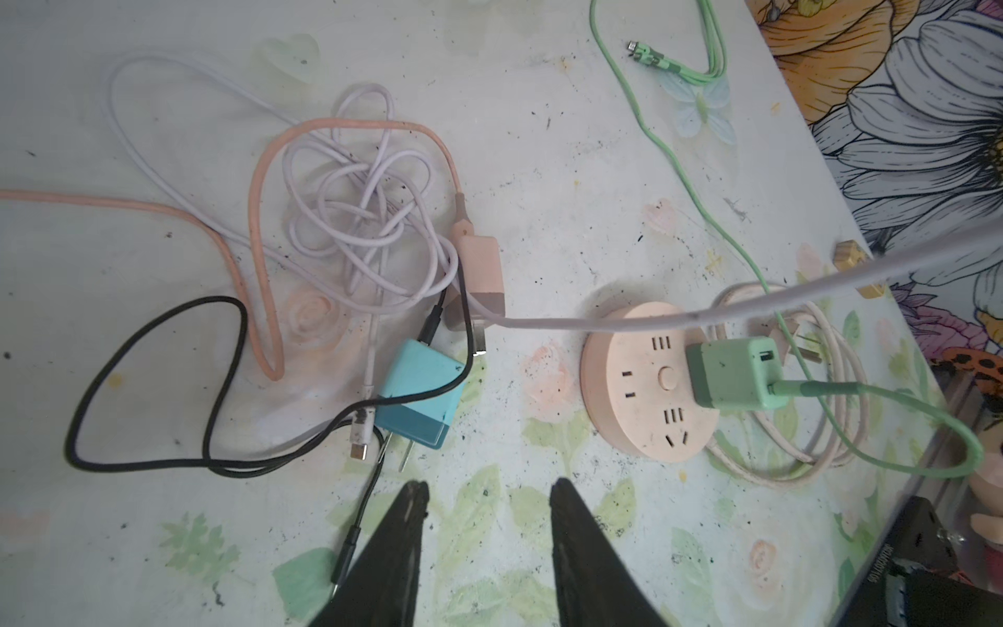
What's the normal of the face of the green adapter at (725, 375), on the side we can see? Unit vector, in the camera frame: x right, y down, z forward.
[-0.92, 0.04, -0.40]
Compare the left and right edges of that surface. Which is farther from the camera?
left
